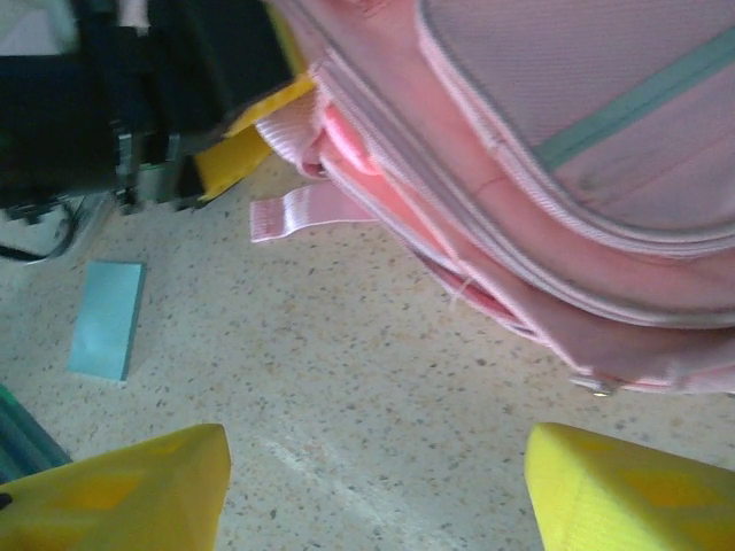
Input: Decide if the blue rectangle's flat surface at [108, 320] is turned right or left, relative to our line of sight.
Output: Left
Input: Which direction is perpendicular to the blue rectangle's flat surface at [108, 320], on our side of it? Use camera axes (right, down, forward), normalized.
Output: x=-0.37, y=-0.18, z=-0.91
